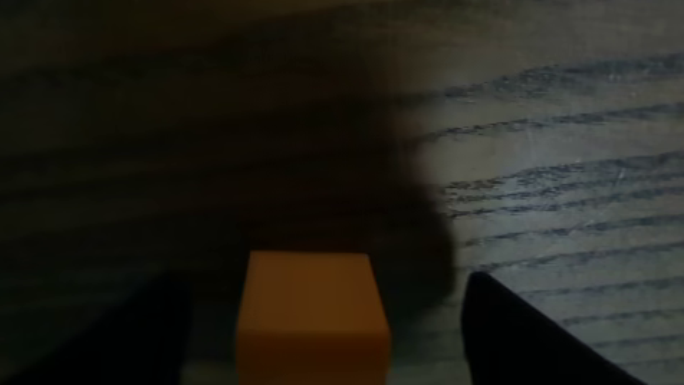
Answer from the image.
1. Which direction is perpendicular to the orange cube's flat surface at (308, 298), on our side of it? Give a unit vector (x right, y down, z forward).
x=0.06, y=-0.90, z=-0.42
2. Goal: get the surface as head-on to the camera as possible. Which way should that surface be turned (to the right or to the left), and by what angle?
turn it 3 deg to the left
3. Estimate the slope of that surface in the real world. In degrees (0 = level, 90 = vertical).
86 deg
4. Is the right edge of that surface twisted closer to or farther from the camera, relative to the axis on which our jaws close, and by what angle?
3 deg farther from the camera
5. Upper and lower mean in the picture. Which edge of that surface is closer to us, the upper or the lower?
the lower edge
